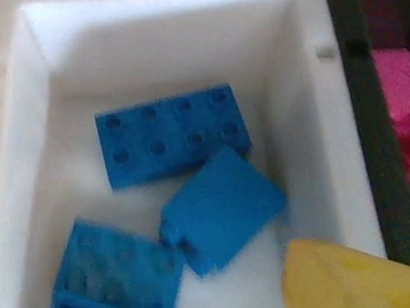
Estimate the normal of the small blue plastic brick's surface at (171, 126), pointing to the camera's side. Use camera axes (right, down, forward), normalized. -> x=0.02, y=-0.36, z=-0.93
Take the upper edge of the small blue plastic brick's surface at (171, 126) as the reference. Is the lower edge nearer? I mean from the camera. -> yes
